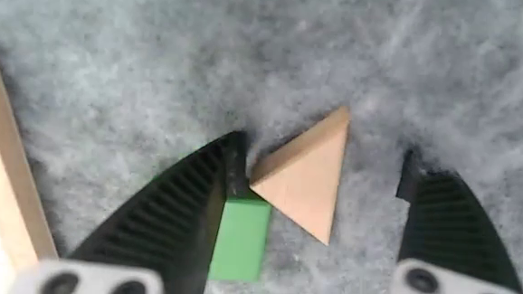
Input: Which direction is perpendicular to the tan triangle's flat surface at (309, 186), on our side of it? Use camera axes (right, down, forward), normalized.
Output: [-0.04, 0.62, -0.79]
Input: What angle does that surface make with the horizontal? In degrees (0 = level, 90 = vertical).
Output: 1°
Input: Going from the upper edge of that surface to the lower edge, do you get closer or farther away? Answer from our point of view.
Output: farther away
